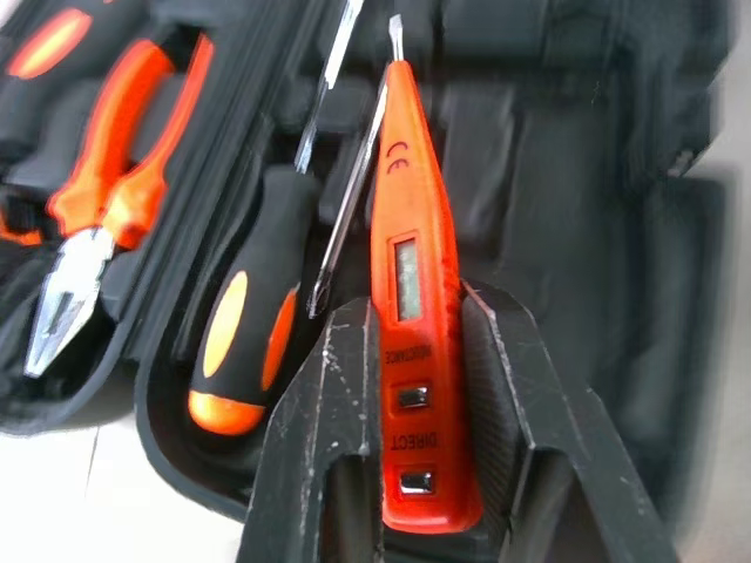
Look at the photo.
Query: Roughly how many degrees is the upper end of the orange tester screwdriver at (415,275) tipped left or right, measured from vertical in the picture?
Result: Left by 3°
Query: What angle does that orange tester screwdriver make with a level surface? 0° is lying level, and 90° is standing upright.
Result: 1°
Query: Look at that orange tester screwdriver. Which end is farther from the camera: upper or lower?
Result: The upper end
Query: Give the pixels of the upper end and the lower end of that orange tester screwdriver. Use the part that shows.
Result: (400,15) and (428,532)
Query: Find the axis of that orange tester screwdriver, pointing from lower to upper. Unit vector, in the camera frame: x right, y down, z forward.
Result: [-0.02, -0.92, 0.38]
